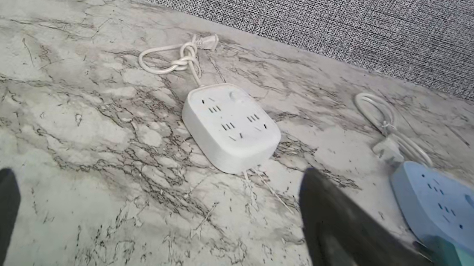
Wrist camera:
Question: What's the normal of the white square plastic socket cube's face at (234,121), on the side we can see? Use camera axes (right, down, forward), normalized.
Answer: (0.39, -0.66, -0.64)

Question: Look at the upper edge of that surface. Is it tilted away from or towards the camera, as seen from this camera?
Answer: away from the camera

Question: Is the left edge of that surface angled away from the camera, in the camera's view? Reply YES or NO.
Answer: NO

